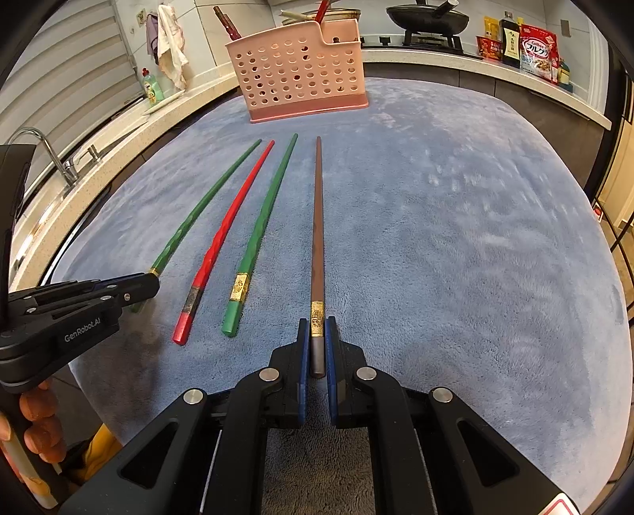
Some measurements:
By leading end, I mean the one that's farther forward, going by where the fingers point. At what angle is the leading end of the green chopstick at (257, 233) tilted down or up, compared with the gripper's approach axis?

Up by 39 deg

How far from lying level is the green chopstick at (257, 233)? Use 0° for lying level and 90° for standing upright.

1 deg

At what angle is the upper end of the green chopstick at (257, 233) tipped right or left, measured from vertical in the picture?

Right by 19 deg

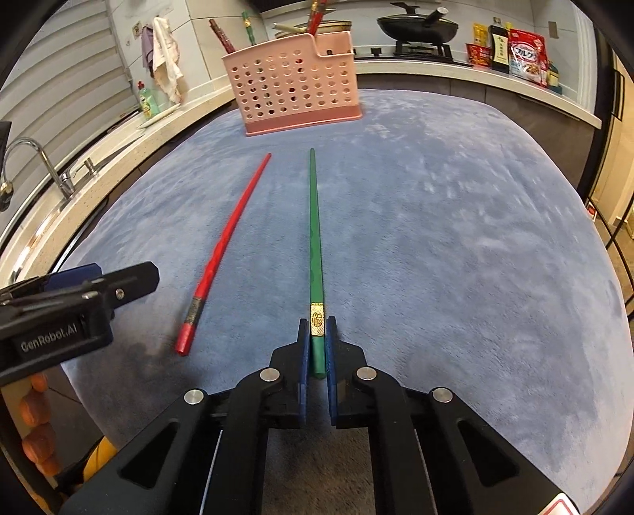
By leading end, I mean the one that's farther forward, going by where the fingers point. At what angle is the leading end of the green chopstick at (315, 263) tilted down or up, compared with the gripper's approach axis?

Up by 35 deg

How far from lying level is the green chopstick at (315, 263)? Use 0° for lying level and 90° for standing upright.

1 deg

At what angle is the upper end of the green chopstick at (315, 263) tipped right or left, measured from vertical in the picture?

Left by 2 deg

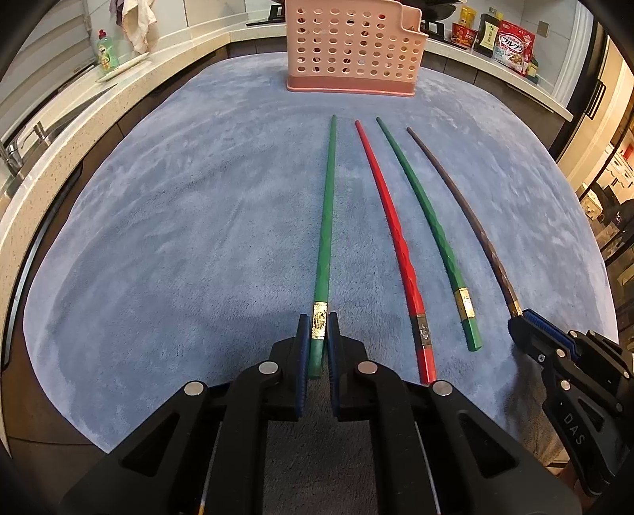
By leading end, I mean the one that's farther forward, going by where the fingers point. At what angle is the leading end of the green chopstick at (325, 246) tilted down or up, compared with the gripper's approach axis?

Up by 45 deg

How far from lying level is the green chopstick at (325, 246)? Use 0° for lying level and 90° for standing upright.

1 deg

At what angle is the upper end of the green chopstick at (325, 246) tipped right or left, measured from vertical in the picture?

Right by 4 deg

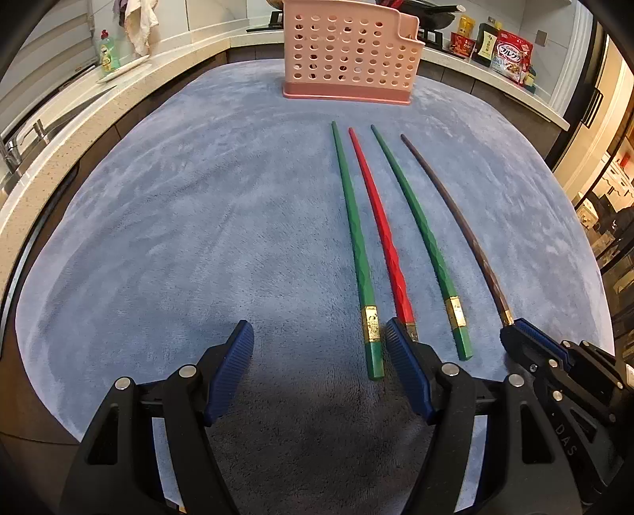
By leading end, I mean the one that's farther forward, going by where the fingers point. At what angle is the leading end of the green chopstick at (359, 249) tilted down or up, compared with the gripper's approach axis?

Up by 43 deg

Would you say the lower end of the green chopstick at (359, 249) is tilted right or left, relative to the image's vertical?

Right

